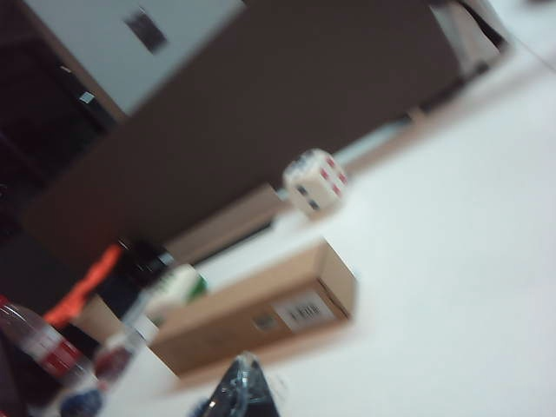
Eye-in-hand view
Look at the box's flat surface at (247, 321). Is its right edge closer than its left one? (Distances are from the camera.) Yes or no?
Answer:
Yes
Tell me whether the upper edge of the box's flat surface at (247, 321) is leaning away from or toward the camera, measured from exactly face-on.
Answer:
Toward
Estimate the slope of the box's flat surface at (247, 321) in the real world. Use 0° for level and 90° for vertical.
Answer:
85 deg
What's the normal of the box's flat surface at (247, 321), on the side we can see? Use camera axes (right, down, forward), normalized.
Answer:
(-0.28, 0.47, -0.84)
